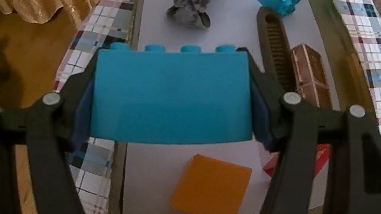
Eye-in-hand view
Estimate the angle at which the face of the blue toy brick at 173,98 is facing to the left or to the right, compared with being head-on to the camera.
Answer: 0 deg.
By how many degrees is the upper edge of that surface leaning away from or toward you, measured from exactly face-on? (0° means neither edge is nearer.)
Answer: 7 deg away from me.
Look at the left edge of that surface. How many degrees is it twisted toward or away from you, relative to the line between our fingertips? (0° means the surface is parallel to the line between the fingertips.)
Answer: 1 deg away from me.
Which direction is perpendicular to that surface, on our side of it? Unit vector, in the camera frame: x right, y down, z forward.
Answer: [0.07, -0.09, -0.99]
